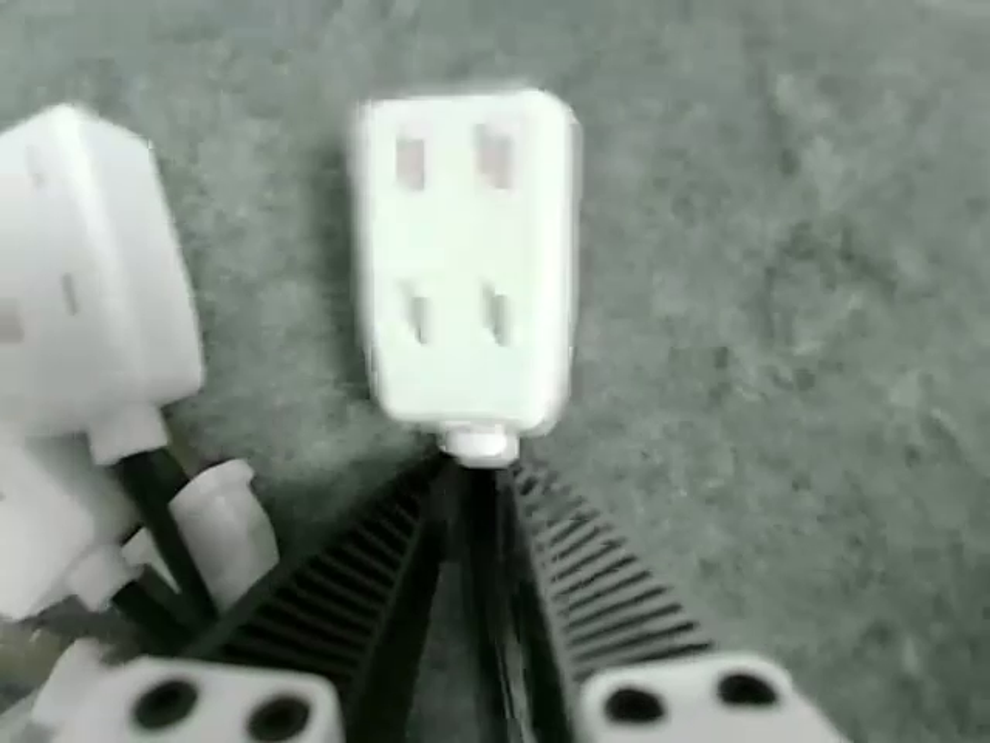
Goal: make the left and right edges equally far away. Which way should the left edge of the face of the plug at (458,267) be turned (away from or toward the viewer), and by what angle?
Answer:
Turn it 14° toward the viewer.
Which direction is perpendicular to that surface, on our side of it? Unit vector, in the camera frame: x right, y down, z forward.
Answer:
x=-0.20, y=0.27, z=-0.94
